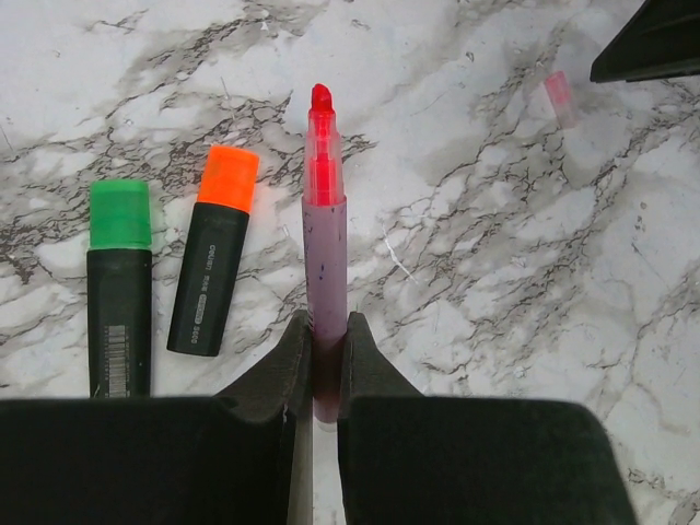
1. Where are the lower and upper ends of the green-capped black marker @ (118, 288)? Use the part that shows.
(118, 398) and (118, 179)
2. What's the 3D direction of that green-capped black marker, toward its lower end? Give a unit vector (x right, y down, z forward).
(0.07, 0.99, -0.14)
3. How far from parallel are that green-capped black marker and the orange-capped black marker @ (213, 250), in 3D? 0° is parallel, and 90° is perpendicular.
12°
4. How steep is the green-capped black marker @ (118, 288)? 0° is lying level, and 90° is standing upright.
3°
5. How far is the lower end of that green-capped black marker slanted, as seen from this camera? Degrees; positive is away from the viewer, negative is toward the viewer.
-6
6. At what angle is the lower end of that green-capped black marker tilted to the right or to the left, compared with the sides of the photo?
0°
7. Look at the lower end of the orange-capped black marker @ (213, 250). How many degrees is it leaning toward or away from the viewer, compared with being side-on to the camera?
10° toward
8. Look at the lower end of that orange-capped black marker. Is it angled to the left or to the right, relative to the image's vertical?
Left
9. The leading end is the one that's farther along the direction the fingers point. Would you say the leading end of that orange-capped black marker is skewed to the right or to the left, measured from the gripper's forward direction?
Right
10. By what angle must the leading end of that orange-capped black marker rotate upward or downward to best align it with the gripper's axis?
Turn it 30° down
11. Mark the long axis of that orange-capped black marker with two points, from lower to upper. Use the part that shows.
(193, 354) and (233, 147)
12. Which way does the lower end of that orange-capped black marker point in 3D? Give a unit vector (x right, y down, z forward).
(-0.13, 0.97, -0.19)
